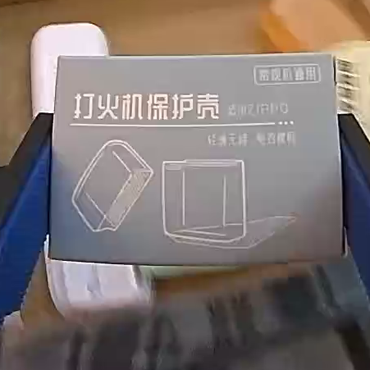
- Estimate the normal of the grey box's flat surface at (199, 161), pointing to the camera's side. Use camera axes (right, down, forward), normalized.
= [-0.05, -0.10, -0.99]
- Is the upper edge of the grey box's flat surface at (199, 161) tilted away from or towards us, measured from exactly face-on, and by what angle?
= 9 degrees away.
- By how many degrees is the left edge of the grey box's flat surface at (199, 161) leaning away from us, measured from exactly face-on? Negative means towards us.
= 1
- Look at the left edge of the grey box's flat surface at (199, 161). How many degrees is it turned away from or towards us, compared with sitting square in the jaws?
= 2 degrees away.
